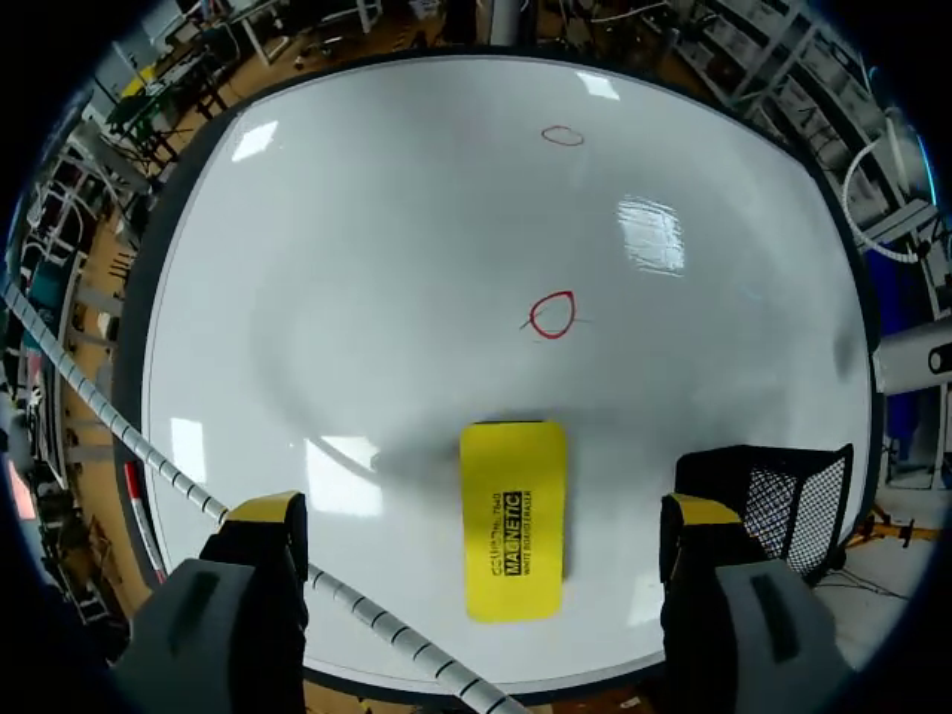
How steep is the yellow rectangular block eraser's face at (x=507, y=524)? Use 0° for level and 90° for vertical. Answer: 5°
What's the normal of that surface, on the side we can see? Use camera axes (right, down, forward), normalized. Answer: x=-0.08, y=-0.18, z=-0.98
